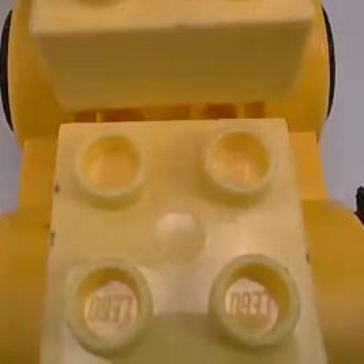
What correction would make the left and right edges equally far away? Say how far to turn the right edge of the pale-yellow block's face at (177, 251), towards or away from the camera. turn it towards the camera by 3 degrees
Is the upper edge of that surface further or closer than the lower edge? further
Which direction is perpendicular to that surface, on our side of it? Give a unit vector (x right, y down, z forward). (0.05, -0.32, -0.95)
